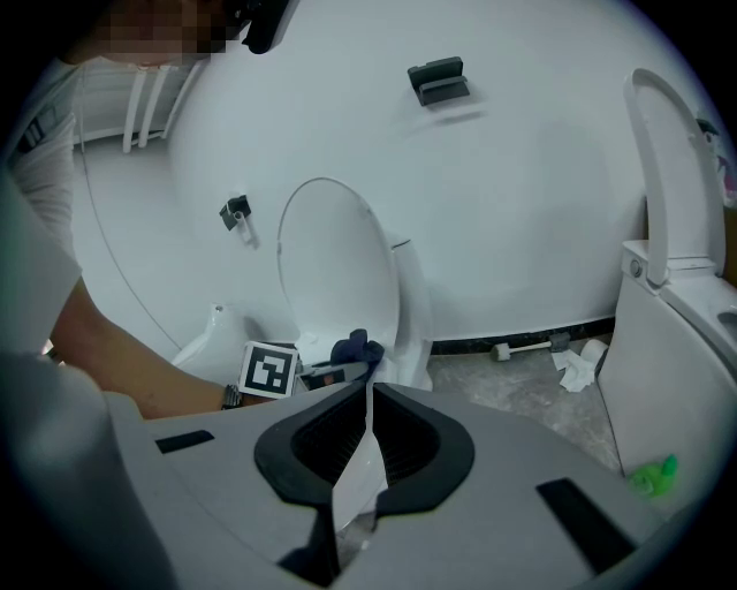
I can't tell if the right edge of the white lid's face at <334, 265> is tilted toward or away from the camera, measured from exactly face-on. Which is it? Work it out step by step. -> Normal (right, down, forward): [-0.43, 0.26, -0.86]
Result: Toward the camera.
